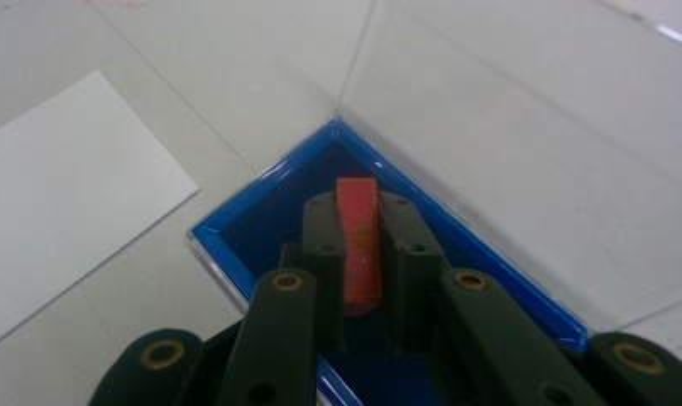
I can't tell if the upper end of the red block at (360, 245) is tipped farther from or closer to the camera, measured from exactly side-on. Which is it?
Farther.
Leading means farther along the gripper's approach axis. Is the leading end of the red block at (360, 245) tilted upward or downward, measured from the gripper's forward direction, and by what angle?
Up by 43°.
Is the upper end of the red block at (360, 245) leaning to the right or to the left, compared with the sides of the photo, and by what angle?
Left by 3°.
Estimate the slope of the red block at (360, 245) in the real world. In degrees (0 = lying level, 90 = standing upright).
4°.
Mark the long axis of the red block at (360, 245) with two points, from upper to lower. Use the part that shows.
(357, 177) and (364, 315)
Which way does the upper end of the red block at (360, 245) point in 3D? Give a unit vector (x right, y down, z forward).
(-0.03, -0.88, 0.48)
